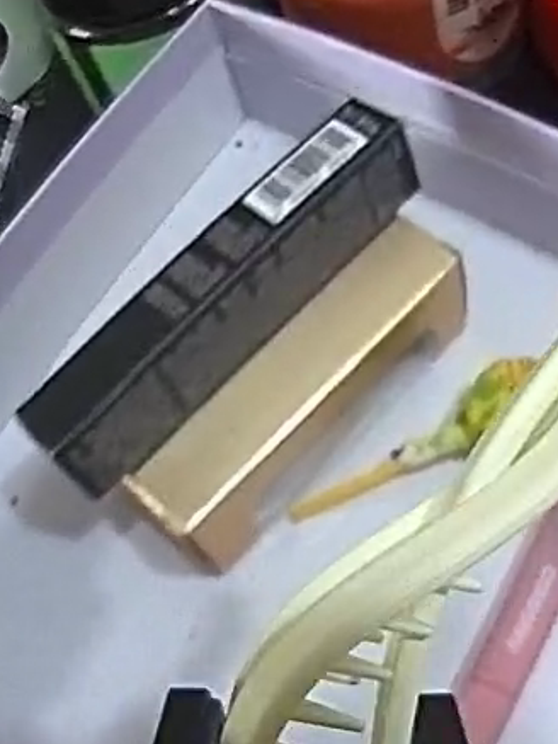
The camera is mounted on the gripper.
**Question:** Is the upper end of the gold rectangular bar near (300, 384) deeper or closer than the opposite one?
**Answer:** Deeper.

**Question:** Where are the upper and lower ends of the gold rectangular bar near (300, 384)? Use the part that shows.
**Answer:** (443, 240) and (159, 528)

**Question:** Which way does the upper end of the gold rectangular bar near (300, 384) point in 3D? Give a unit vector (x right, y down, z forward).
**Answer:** [0.69, -0.70, 0.19]

